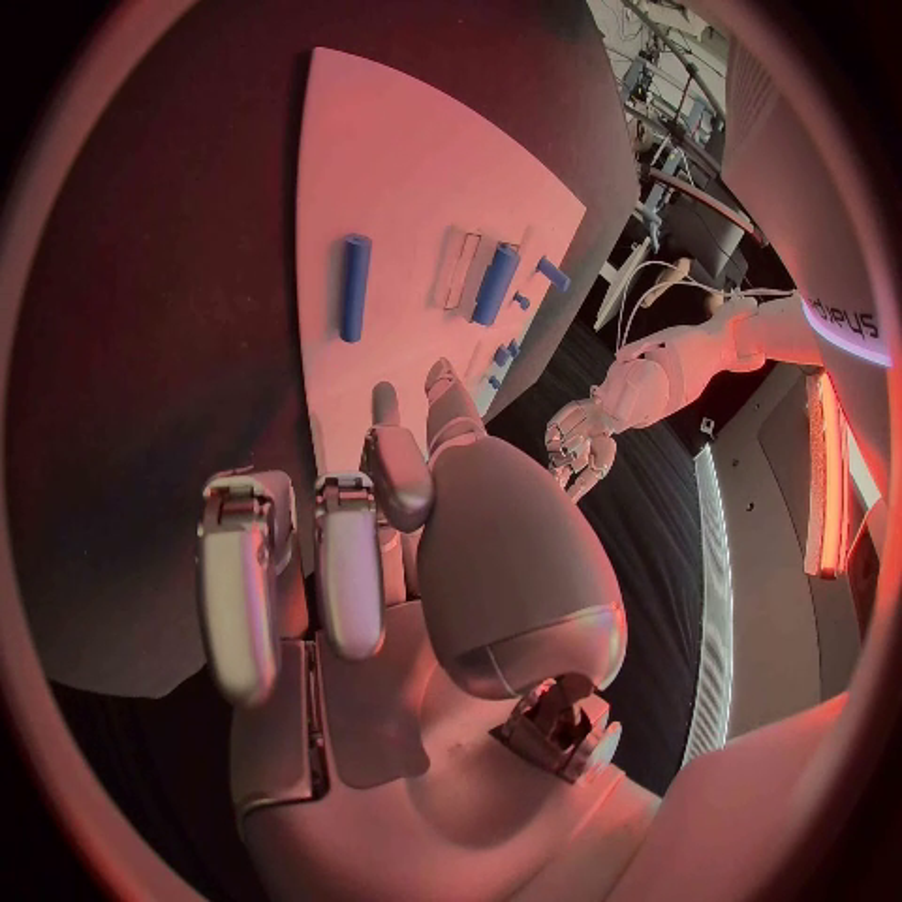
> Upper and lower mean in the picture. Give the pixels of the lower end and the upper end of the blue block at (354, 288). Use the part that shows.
(350, 341) and (360, 235)
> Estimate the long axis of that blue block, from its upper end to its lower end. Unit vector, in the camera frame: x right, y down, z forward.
x=-0.32, y=0.58, z=0.75
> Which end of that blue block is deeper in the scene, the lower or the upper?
The lower end.
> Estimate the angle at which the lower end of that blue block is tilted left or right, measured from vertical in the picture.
Left by 5 degrees.
